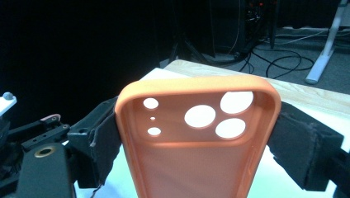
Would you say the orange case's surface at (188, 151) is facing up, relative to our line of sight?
no

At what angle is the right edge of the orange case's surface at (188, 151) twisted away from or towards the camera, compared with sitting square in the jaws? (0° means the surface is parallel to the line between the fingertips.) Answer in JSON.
{"direction": "towards", "degrees": 2}

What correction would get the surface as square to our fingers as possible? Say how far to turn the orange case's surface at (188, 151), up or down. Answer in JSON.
{"turn": "up", "degrees": 8}

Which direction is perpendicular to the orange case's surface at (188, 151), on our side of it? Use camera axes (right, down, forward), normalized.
[-0.02, 0.43, -0.90]

